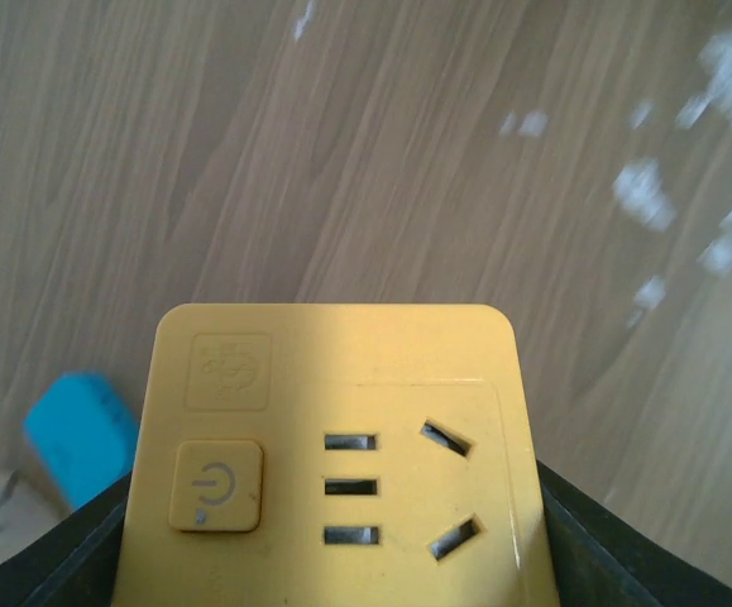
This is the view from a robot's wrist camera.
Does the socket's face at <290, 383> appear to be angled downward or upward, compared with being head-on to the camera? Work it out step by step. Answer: Normal (right, down, forward): x=0.09, y=-0.41, z=-0.91
Result: Up.
